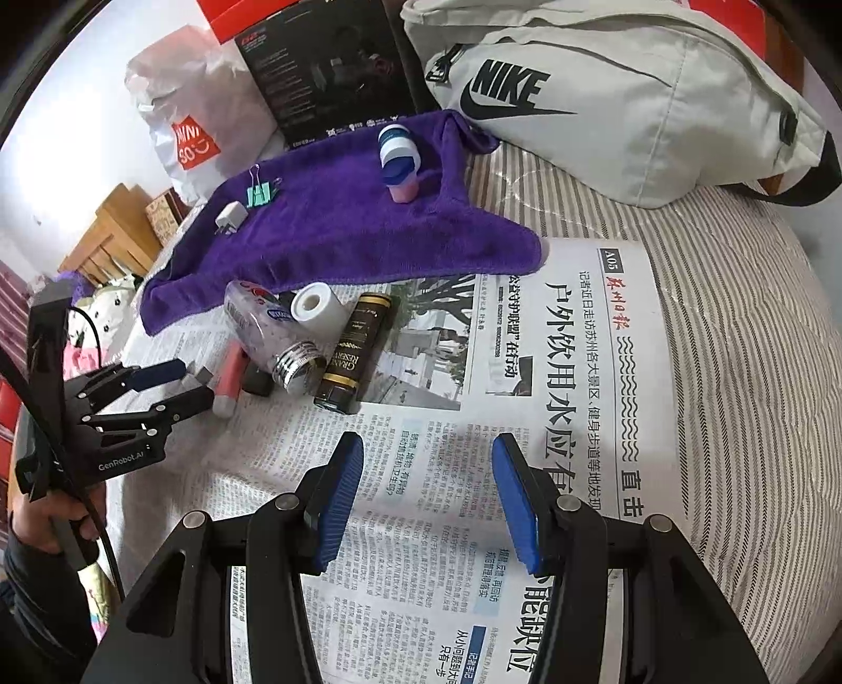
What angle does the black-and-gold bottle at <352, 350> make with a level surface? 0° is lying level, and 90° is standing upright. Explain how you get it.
Ends: upper <378, 291>; lower <328, 410>
Axis, lower to upper (right, down, forward): (0.29, -0.85, 0.43)
Up: (-0.21, -0.51, -0.83)
Result: 1°
